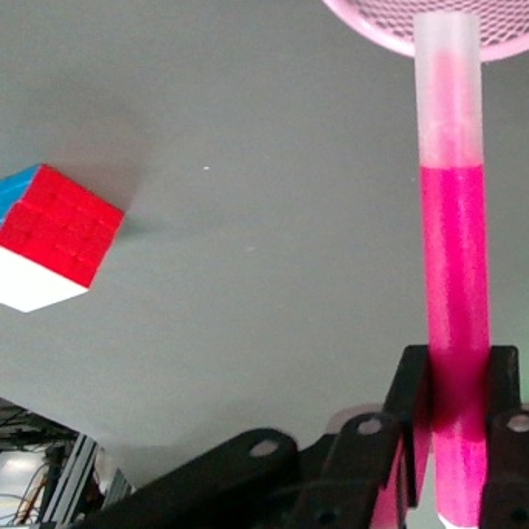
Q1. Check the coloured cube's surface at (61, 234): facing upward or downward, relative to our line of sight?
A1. up

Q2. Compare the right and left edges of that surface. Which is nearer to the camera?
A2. the left edge

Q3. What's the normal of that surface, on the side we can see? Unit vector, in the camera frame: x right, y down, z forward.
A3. (0.68, -0.24, -0.69)

